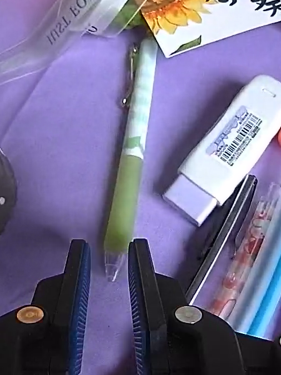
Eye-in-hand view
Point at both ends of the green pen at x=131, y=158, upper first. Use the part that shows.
x=149, y=36 and x=111, y=280

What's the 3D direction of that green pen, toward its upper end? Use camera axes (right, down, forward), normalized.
x=0.13, y=-0.93, z=0.35

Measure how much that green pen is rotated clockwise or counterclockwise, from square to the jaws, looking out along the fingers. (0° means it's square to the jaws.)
CW by 12 degrees

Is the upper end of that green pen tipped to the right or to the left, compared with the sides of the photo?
right

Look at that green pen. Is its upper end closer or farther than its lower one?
farther

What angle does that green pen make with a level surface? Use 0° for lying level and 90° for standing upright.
1 degree

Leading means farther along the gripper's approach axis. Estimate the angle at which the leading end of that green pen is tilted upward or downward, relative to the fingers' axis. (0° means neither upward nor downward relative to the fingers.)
up by 51 degrees

